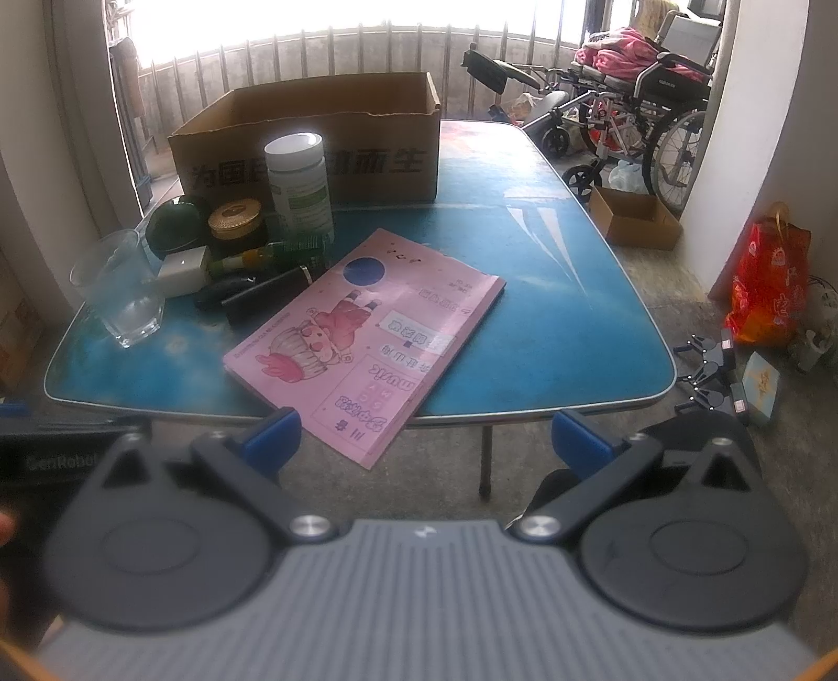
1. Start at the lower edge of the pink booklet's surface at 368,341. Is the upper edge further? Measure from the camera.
yes
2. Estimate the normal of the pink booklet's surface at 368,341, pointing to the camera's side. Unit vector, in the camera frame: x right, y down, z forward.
(0.01, -0.63, -0.78)
